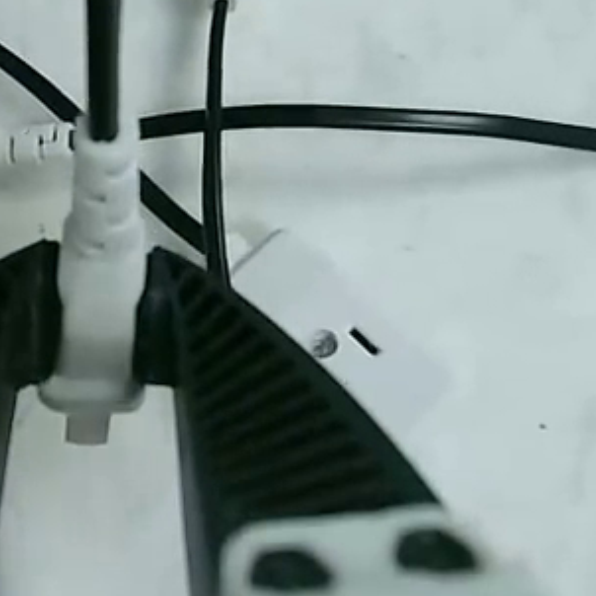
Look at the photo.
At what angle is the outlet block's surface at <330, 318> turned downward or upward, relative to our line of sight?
19 degrees upward.
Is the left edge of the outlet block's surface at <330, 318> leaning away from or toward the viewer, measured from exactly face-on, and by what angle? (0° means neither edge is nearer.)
2 degrees toward the viewer.
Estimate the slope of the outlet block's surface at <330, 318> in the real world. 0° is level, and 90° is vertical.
6 degrees.
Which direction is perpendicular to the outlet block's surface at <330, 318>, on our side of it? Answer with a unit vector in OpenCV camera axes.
(0.00, -0.35, -0.94)
